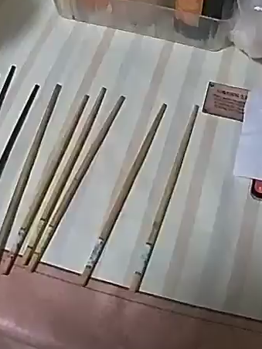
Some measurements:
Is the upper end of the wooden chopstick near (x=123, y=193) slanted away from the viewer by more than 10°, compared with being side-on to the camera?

Yes

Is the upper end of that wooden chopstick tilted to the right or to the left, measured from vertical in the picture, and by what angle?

25° to the right

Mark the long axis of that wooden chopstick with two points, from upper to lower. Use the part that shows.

(x=164, y=103) and (x=82, y=282)

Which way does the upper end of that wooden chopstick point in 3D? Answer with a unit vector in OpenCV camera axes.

x=0.38, y=-0.83, z=0.42

